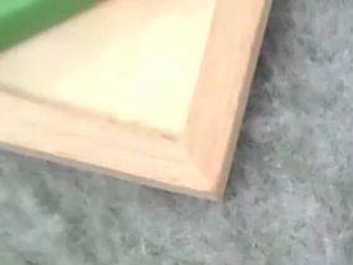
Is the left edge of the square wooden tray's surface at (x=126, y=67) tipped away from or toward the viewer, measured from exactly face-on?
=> away from the viewer
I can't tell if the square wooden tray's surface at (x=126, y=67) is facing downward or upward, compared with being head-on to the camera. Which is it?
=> upward
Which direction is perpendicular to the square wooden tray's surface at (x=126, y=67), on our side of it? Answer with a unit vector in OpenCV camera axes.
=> [-0.15, -0.36, -0.92]
